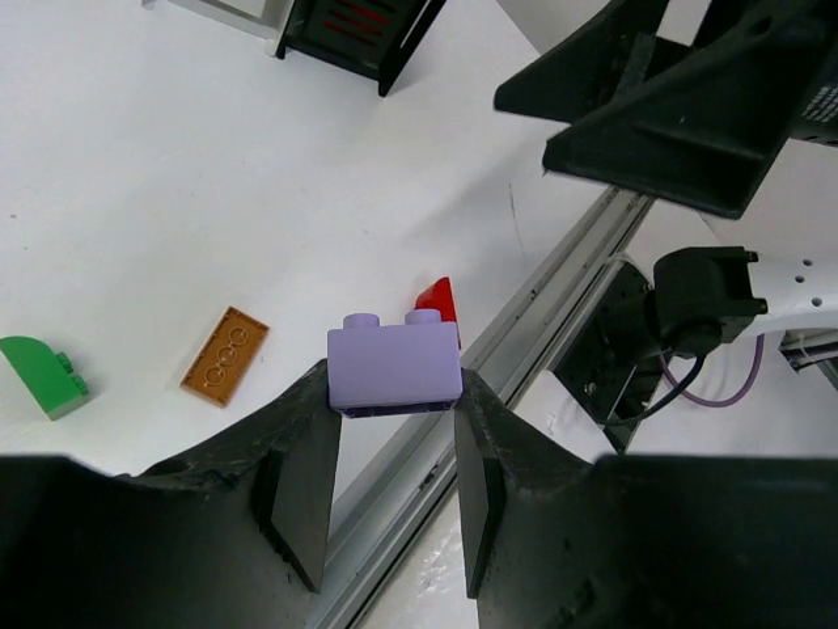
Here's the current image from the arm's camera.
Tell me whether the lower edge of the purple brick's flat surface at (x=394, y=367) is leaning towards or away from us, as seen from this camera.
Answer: towards
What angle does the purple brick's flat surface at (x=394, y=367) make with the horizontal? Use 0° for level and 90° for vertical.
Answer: 29 degrees
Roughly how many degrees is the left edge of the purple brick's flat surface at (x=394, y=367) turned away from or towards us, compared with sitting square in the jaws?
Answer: 0 degrees
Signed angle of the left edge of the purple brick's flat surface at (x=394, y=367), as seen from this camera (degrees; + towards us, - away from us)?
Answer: -3
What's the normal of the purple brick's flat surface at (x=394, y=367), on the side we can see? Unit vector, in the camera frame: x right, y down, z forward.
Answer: (-0.01, -0.31, -0.95)
